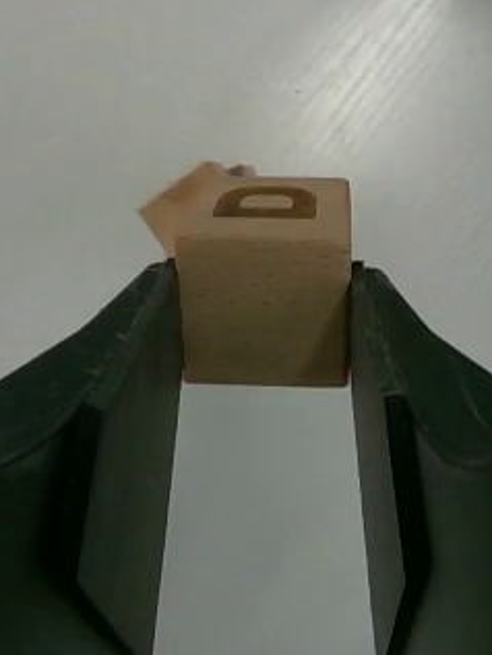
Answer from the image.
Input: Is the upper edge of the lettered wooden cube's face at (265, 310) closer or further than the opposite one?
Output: closer
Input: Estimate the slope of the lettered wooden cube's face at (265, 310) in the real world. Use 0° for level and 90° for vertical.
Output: 20 deg
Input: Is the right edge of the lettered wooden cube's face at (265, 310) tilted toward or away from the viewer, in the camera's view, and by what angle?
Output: toward the viewer by 6 deg
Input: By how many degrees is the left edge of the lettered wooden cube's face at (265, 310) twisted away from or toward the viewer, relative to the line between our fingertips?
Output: away from the viewer by 4 deg
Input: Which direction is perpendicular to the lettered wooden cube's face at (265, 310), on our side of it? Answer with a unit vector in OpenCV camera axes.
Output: x=-0.12, y=0.50, z=-0.85
